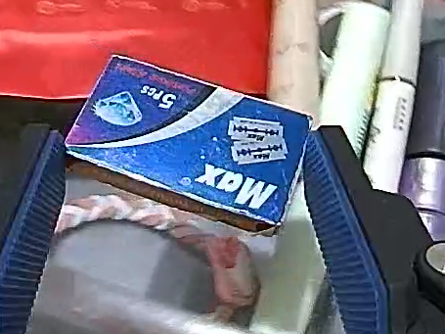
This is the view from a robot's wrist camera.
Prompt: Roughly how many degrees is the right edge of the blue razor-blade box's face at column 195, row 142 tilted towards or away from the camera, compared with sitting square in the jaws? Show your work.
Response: Normal (right, down, forward): [0.00, -0.43, -0.90]
Line between the fingertips: [1.00, -0.01, 0.08]
Result: towards by 4 deg

